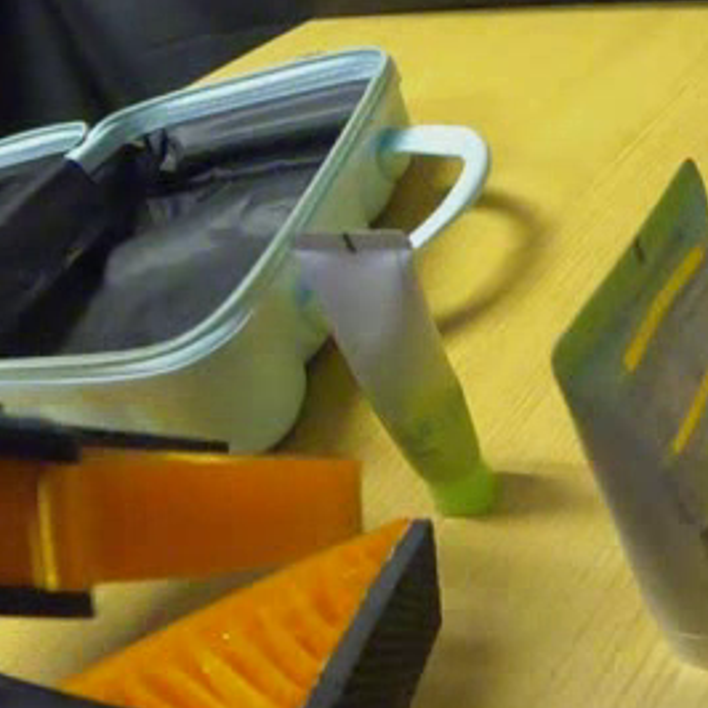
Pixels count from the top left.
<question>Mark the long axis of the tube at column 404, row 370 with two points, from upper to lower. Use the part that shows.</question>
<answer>column 344, row 221 and column 473, row 516</answer>
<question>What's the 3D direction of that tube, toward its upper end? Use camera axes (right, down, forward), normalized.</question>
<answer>x=-0.31, y=-0.76, z=-0.58</answer>
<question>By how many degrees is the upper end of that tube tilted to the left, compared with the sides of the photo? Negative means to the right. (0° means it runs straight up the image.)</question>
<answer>24</answer>
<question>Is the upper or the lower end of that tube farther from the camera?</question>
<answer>Lower.</answer>
